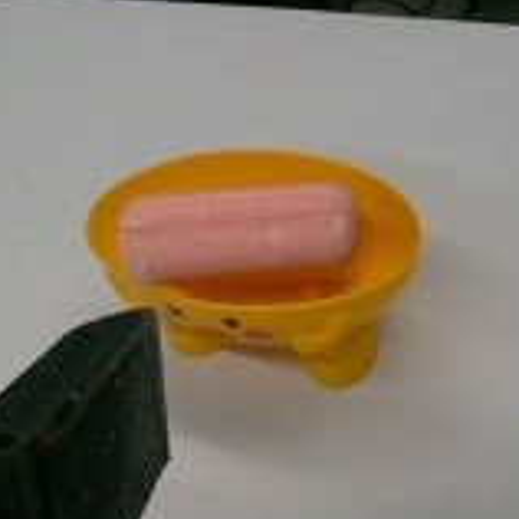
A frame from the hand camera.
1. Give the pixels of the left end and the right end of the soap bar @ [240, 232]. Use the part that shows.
[121, 247] and [355, 218]
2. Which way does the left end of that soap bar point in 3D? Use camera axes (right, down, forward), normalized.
(-0.97, 0.12, 0.19)
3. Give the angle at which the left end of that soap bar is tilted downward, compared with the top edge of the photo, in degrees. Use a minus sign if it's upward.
7
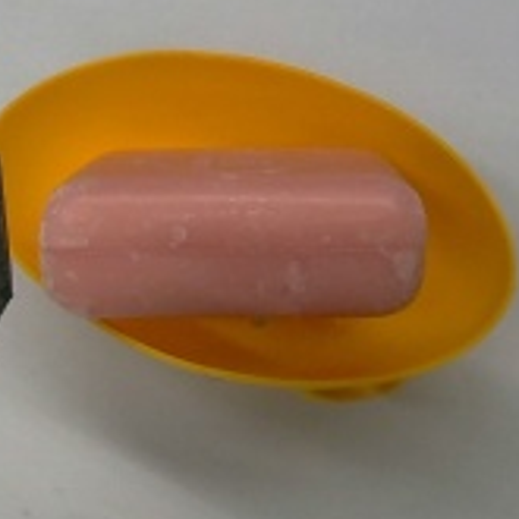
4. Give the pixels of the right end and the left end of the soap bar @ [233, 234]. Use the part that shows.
[426, 234] and [42, 233]
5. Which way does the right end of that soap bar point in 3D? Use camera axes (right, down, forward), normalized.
(1.00, 0.00, 0.00)
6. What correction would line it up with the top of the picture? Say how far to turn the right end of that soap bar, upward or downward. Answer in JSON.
{"turn": "none", "degrees": 0}
